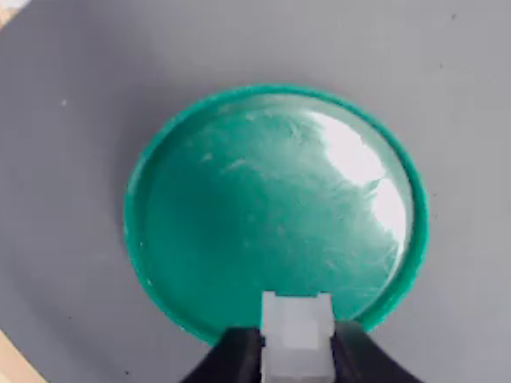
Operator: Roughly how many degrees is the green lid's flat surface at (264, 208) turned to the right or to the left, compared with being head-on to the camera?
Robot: Left by 3°.
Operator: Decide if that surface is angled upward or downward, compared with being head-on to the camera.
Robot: Down.
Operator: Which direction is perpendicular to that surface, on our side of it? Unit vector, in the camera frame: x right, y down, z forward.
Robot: (-0.07, 0.22, -0.97)
